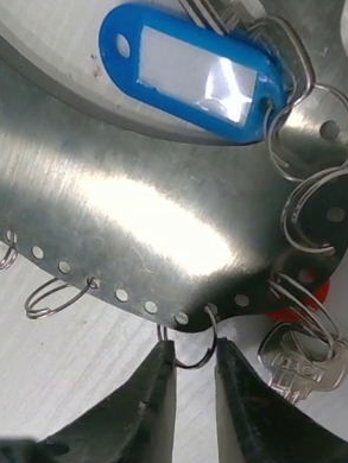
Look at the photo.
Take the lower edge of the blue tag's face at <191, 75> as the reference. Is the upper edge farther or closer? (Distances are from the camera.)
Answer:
Closer.
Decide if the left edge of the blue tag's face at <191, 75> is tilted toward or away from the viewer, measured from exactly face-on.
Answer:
Away.
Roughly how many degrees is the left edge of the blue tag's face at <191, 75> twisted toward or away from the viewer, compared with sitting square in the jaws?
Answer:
Away by 24°.
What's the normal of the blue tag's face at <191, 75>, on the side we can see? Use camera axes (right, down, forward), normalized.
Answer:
x=-0.44, y=0.41, z=-0.80
